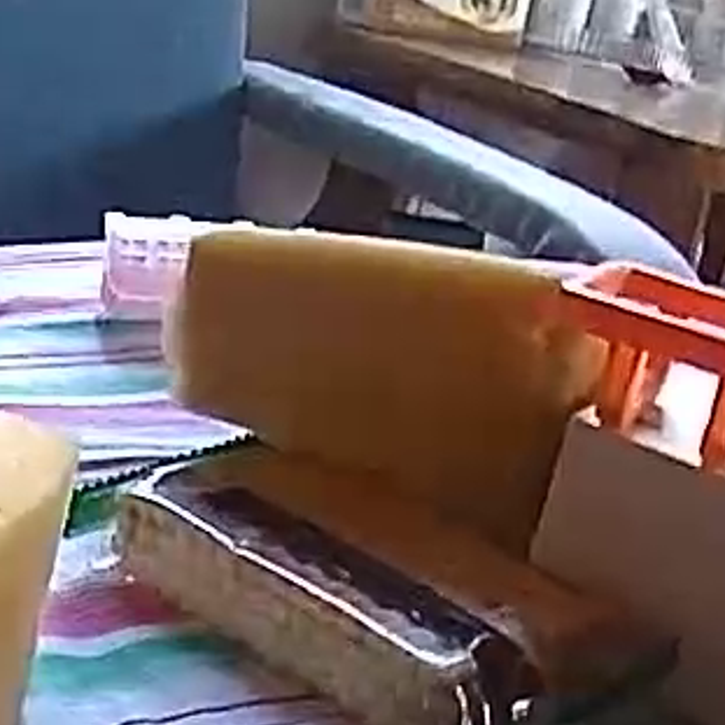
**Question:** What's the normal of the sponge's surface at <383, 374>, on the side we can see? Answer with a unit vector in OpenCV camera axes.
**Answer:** [-0.40, 0.09, -0.91]

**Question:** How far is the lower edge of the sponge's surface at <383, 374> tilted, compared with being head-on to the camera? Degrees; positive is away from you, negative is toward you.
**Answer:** 6

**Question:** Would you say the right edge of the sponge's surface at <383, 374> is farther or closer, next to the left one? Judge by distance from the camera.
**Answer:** Closer.

